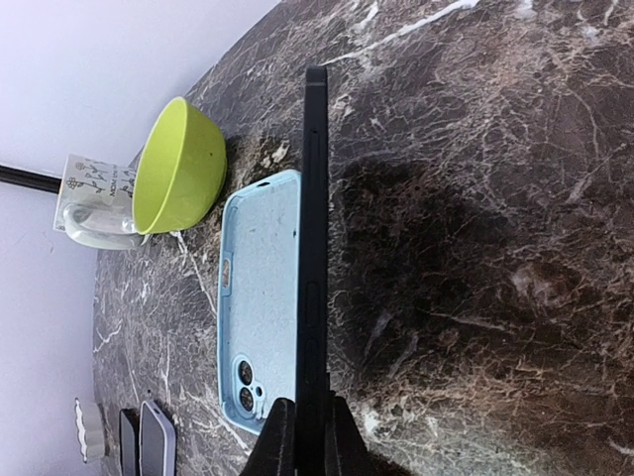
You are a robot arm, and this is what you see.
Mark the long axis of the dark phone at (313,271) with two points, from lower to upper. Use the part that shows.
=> (310,475) and (315,66)
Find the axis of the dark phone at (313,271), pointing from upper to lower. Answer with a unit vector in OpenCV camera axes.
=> [-0.01, 0.96, -0.29]
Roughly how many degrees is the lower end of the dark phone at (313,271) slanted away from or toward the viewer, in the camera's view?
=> toward the viewer by 16 degrees
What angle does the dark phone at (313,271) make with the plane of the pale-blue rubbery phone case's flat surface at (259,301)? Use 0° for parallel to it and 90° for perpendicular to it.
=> 3 degrees
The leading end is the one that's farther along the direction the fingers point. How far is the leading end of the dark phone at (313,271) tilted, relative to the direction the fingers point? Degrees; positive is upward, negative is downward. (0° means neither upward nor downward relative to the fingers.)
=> 48
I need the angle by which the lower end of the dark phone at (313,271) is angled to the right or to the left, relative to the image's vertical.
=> to the left by 1 degree
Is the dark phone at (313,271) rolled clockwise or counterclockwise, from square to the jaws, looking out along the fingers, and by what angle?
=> clockwise by 1 degree
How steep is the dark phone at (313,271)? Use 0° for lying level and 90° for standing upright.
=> 3 degrees
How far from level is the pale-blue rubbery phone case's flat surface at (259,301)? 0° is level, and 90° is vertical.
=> 2 degrees
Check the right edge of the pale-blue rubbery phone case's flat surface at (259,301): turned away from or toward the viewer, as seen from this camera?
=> toward the viewer
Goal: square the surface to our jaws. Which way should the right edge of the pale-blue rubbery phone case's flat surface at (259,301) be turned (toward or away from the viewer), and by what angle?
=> turn it away from the viewer by 43 degrees
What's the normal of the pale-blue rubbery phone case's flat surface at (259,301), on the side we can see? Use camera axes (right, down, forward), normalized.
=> [-0.67, -0.16, -0.72]
